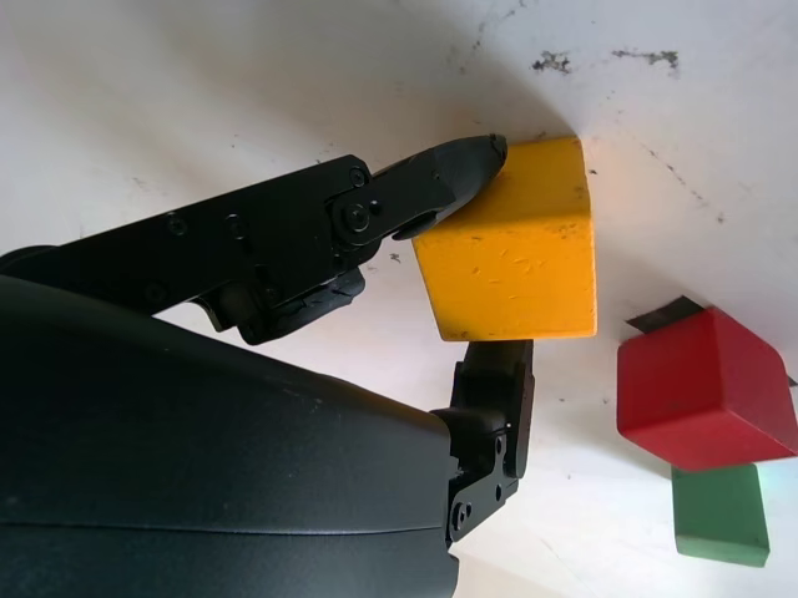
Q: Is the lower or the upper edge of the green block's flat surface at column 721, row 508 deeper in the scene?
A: The upper edge.
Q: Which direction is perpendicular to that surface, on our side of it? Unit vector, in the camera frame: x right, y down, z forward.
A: x=-0.37, y=-0.61, z=-0.70
